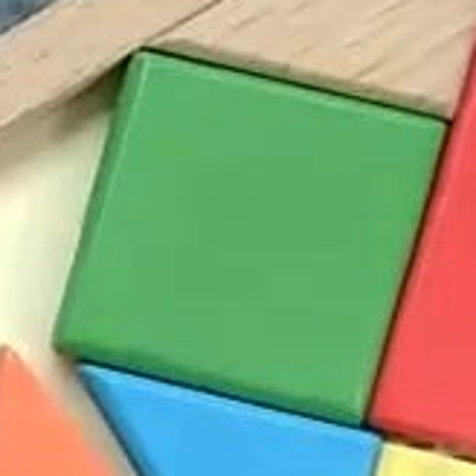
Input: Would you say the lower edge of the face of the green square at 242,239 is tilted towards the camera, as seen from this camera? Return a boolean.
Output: true
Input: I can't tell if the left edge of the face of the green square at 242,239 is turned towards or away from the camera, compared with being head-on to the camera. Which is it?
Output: towards
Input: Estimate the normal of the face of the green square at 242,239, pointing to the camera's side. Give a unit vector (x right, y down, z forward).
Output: x=0.22, y=-0.15, z=-0.96
